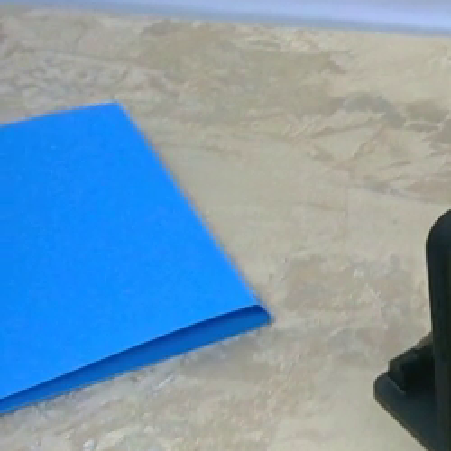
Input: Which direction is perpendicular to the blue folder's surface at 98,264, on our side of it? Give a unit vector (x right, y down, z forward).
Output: (-0.19, -0.63, -0.75)
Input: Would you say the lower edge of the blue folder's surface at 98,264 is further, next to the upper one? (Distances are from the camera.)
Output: no
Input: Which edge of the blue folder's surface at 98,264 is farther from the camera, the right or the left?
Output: left
